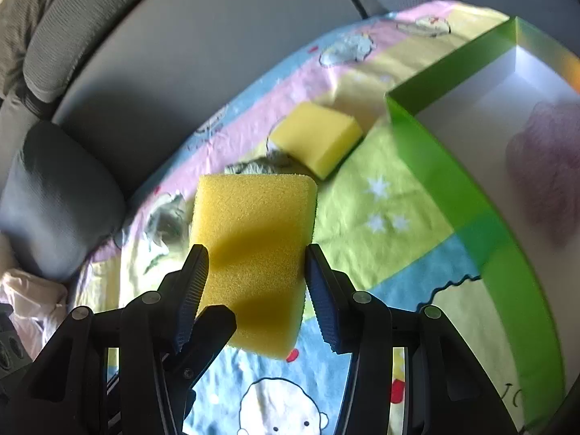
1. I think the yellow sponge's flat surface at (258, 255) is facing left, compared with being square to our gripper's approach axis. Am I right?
yep
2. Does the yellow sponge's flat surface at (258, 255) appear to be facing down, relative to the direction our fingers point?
nope
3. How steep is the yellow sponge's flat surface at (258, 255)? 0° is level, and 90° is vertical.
30 degrees
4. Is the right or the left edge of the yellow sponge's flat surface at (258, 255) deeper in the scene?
the left edge
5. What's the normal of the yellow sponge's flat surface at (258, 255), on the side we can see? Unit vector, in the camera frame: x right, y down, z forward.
[-0.15, -0.12, -0.98]
